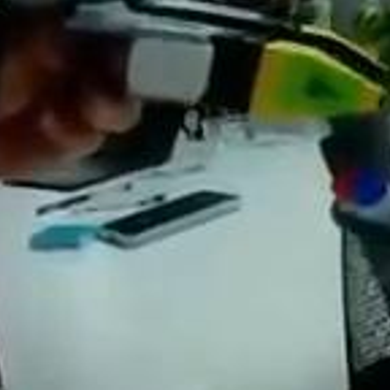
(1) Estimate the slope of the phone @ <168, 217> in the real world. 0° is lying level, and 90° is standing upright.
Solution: 1 deg
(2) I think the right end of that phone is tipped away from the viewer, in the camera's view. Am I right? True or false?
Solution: true
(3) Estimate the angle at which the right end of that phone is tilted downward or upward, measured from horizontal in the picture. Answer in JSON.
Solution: {"direction": "up", "degrees": 19}
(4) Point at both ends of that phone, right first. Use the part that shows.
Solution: <236, 196> and <102, 241>
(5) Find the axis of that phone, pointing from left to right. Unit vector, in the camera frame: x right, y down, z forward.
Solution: [0.81, -0.20, 0.55]
